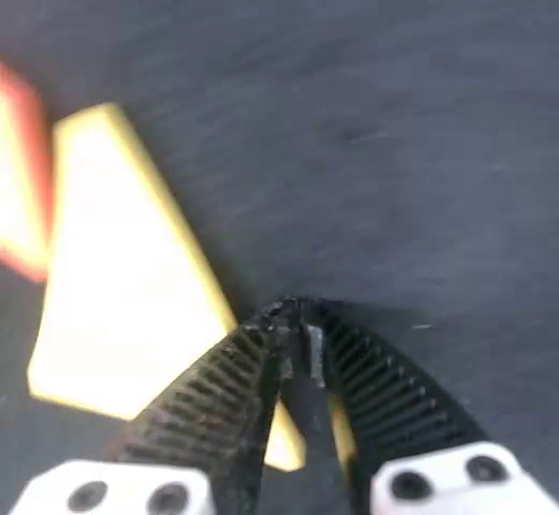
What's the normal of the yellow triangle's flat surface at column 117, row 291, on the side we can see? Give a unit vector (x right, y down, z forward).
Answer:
x=-0.03, y=0.45, z=-0.89
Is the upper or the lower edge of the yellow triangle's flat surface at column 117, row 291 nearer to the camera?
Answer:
upper
